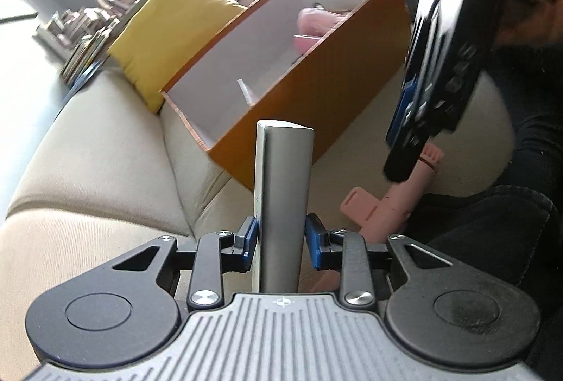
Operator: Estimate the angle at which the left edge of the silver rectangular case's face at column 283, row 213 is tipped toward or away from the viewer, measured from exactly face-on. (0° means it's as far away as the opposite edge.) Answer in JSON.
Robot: {"direction": "toward", "degrees": 4}
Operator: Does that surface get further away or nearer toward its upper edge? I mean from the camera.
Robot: nearer
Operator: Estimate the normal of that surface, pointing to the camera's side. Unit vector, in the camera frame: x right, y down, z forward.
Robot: x=0.06, y=0.17, z=-0.98
